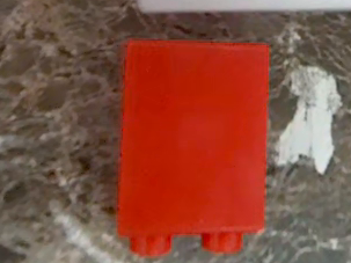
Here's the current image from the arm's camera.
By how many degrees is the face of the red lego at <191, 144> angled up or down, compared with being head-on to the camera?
Down by 7 deg
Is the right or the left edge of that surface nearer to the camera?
Left
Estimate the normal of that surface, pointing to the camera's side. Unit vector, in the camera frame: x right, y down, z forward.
(0.14, 0.11, -0.98)
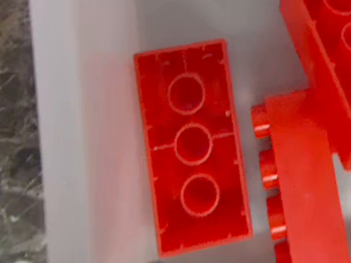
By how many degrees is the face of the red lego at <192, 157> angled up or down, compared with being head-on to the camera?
Down by 10 deg
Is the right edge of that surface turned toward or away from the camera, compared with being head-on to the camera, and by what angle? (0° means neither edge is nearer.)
Toward by 5 deg
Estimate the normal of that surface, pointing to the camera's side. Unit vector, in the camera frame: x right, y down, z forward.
(-0.12, 0.13, -0.98)
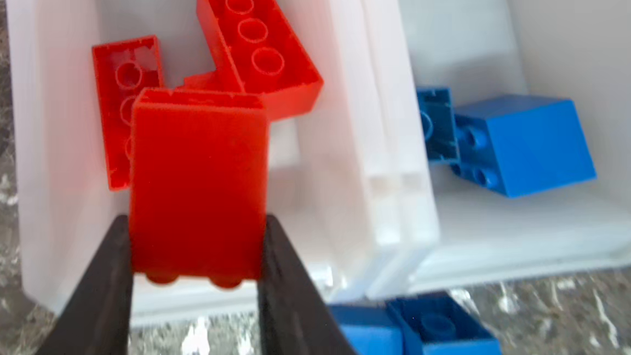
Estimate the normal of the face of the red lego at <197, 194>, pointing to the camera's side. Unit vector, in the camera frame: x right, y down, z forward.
(0.23, 0.39, -0.89)
